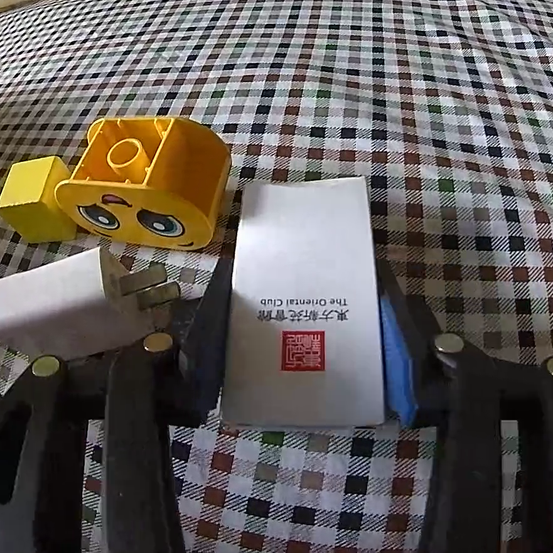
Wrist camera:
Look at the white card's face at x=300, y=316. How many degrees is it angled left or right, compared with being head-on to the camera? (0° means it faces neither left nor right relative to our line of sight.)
Left by 3 deg
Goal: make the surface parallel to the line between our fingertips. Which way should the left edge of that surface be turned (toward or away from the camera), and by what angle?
Turn it toward the camera by 4 deg
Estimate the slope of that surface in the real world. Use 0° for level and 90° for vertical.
1 deg
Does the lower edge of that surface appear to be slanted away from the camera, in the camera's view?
No
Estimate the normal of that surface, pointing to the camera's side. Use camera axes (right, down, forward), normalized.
x=-0.11, y=-0.38, z=-0.92
